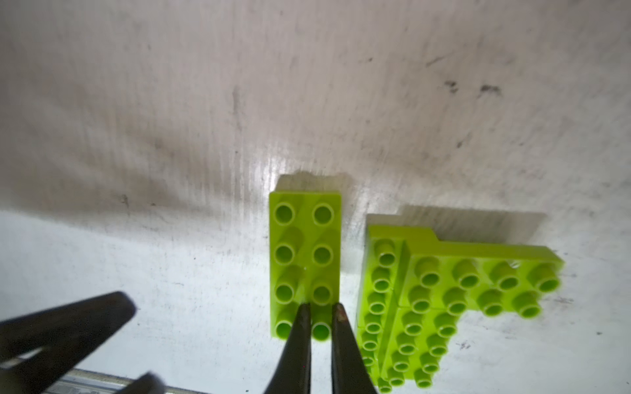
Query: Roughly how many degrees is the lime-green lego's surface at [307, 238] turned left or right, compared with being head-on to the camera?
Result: 5 deg left
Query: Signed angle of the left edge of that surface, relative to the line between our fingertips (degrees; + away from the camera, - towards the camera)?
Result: 1
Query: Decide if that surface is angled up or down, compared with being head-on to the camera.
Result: down
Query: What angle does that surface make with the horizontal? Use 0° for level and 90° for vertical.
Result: 16 deg
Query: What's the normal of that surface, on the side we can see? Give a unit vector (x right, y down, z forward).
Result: [-0.05, 0.20, -0.98]
